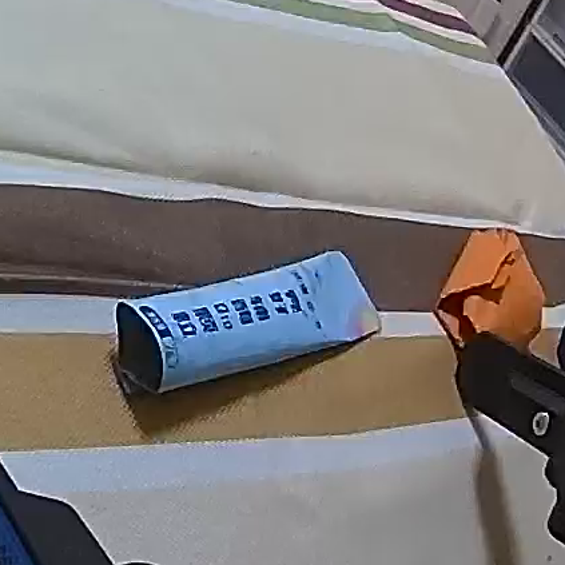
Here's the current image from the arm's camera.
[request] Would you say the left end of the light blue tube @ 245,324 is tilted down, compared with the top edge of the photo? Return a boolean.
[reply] true
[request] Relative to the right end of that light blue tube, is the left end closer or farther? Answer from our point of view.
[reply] closer
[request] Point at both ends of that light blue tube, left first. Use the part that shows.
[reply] 116,360 and 371,283
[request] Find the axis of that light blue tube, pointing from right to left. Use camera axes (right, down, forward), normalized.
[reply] (-0.54, 0.12, -0.83)
